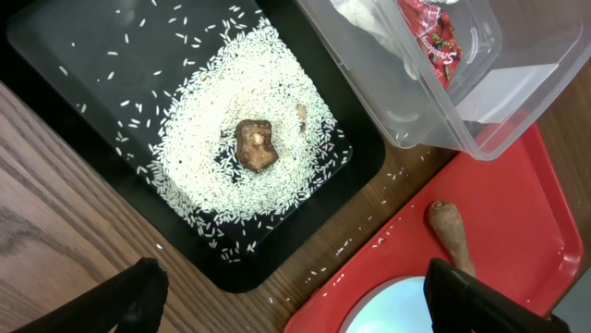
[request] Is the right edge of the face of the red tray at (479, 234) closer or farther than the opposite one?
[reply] Farther.
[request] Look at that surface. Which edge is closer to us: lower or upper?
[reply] Upper.
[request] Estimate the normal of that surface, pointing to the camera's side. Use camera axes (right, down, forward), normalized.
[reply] (0.34, 0.12, -0.93)
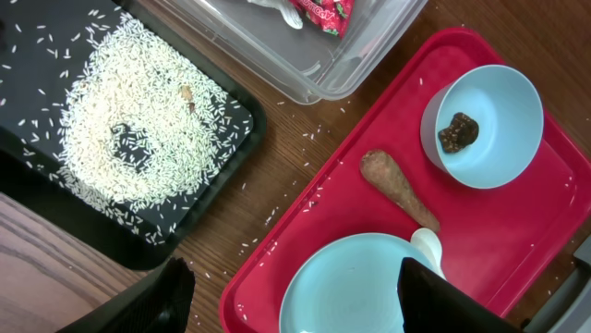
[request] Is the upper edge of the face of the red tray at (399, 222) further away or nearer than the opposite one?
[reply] Nearer.
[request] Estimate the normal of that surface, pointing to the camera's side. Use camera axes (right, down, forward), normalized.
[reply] (0.16, 0.13, -0.98)
